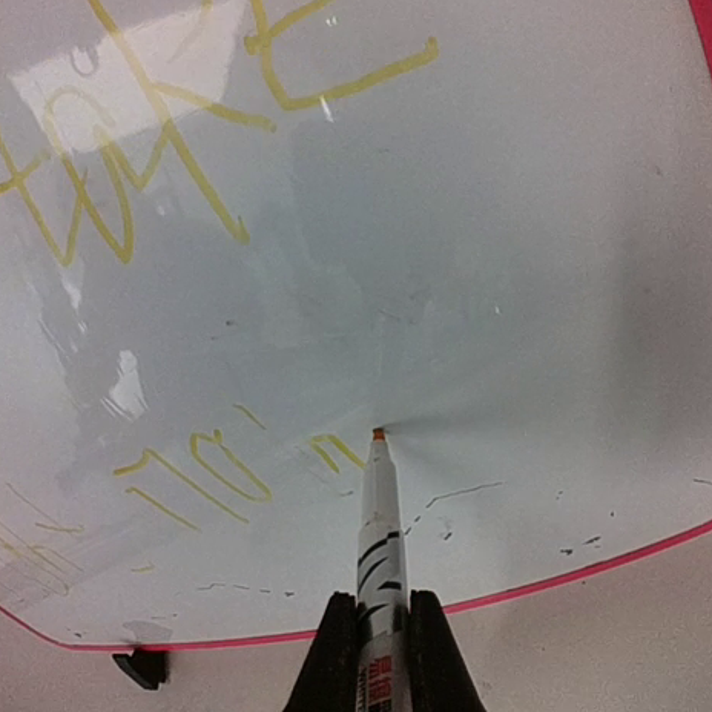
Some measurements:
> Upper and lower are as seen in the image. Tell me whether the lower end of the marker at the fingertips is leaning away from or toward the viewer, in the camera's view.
toward
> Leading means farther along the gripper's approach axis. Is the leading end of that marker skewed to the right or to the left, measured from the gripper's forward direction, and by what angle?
left by 1 degree
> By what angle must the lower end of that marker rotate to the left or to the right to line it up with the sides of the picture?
turn it left by 1 degree
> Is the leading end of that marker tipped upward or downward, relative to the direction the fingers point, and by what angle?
down by 4 degrees
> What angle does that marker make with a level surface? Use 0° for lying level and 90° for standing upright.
30 degrees
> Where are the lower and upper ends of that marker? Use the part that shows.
(382, 711) and (379, 428)
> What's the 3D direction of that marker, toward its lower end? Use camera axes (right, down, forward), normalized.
(-0.03, 0.41, -0.91)
